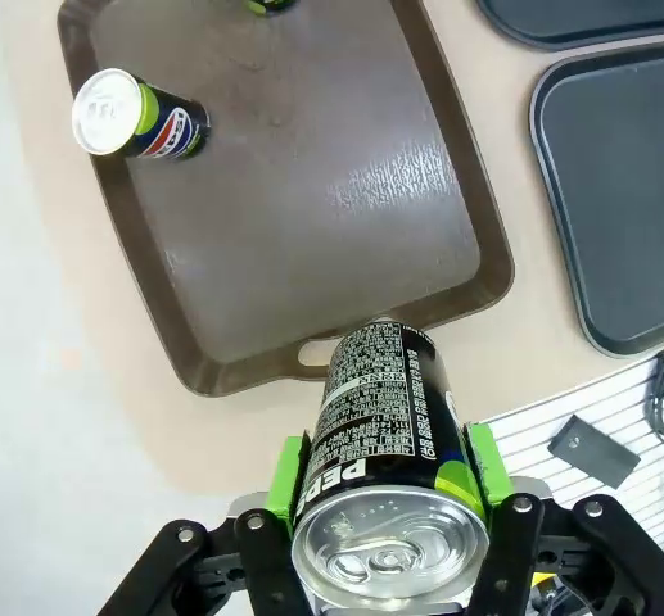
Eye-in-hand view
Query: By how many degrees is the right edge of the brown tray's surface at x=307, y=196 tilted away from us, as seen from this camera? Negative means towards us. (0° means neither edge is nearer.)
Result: -7
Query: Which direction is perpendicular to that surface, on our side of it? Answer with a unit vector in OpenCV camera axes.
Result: (-0.07, 0.25, -0.96)
